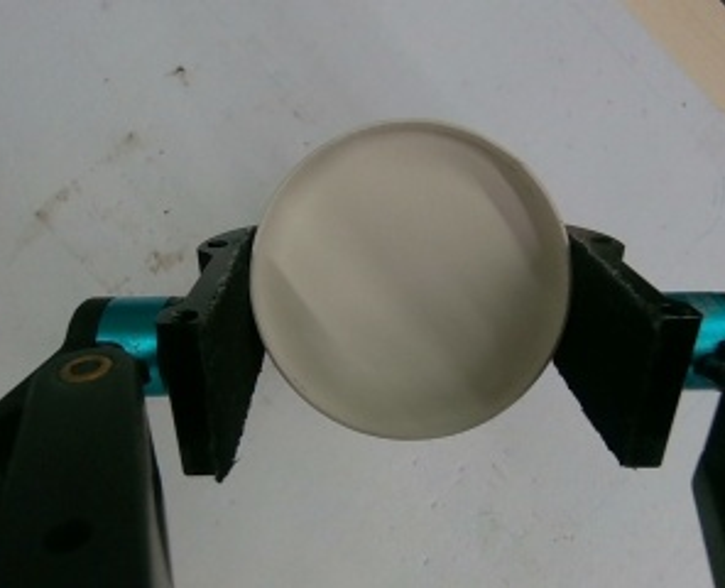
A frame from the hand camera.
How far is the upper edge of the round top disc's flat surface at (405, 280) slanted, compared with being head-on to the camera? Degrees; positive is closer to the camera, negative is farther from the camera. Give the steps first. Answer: Normal (right, down, forward): x=-0.03, y=0.00, z=-1.00
Result: -2
